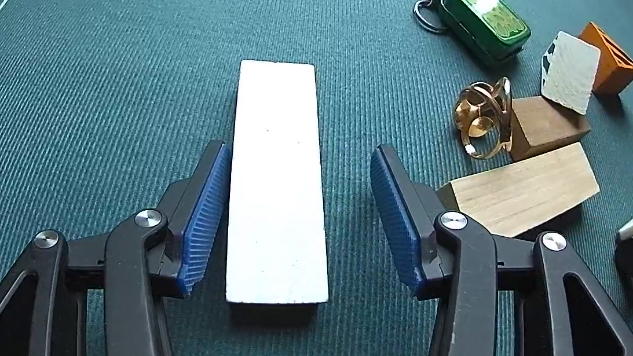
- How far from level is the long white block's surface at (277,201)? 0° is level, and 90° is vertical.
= 2 degrees.
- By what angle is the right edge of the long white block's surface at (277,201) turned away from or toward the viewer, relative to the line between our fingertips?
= 6 degrees away.
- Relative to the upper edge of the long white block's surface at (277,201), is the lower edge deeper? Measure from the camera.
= No.
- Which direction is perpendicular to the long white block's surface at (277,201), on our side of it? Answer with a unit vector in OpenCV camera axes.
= (0.15, -0.37, -0.92)
